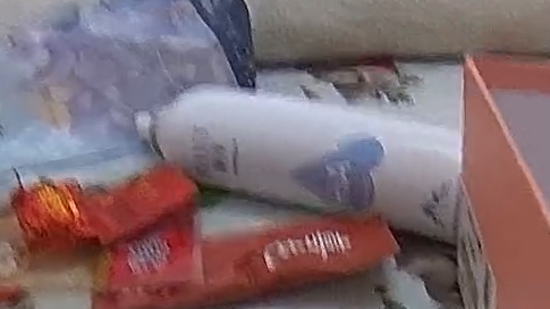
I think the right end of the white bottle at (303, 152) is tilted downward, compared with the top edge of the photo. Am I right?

yes

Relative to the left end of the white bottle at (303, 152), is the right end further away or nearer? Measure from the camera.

nearer

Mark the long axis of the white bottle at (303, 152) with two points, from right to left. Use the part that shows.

(463, 194) and (139, 121)

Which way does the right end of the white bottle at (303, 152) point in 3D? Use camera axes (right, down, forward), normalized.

(0.89, 0.18, -0.41)

